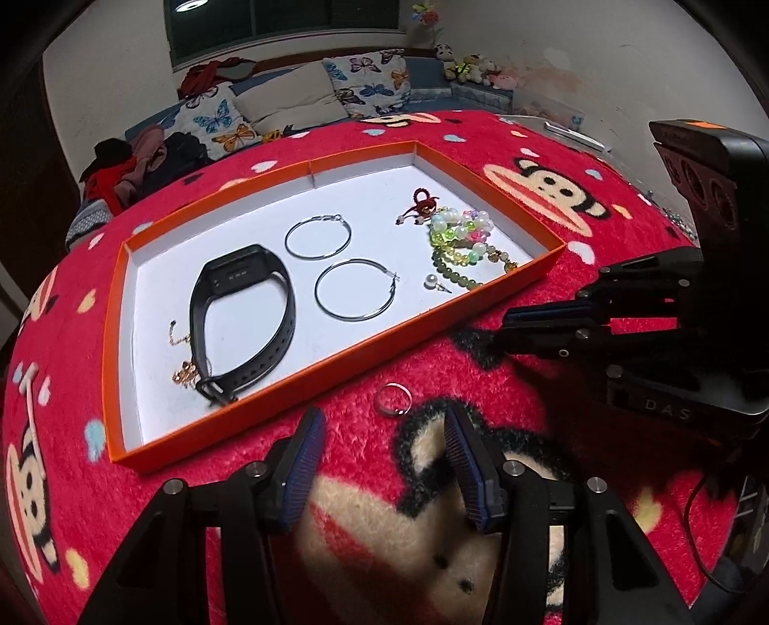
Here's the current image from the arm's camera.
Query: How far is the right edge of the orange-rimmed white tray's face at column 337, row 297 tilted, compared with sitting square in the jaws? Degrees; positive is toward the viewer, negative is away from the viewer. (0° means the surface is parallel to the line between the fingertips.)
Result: -1
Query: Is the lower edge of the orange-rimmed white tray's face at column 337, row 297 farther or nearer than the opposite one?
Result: nearer
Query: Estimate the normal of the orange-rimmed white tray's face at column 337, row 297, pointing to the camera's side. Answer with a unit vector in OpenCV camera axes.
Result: [0.03, -0.60, -0.80]
